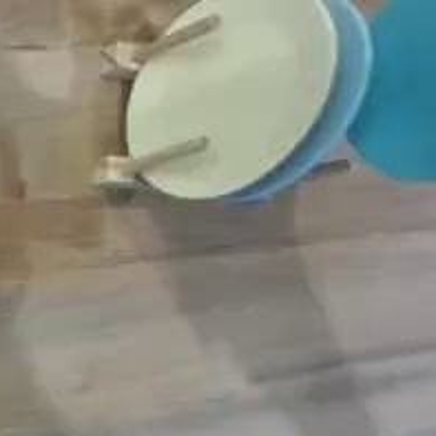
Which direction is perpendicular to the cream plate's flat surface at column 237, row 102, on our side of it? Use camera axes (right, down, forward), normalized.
x=-0.53, y=-0.19, z=-0.83
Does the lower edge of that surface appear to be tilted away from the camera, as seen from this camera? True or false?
False.
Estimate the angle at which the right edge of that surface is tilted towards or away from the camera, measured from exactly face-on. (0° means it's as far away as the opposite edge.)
33 degrees towards.
